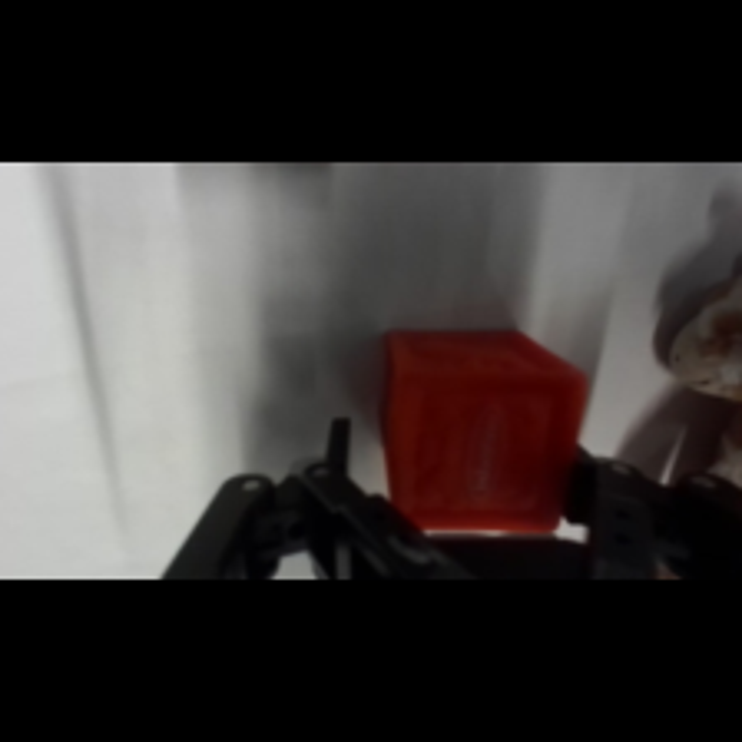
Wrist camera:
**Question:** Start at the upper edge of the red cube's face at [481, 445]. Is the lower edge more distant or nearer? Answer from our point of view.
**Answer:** More distant.

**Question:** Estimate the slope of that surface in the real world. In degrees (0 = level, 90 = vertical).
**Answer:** 7 degrees.

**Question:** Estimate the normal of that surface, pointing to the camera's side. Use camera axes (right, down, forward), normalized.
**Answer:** x=-0.01, y=0.20, z=-0.98

